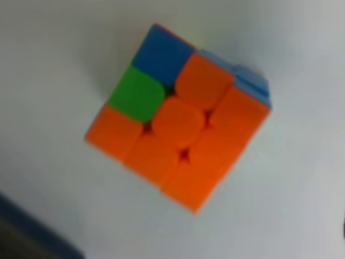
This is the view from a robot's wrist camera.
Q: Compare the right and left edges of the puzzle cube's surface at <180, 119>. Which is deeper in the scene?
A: left
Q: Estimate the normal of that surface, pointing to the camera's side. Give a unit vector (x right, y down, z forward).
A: (-0.22, 0.14, -0.97)
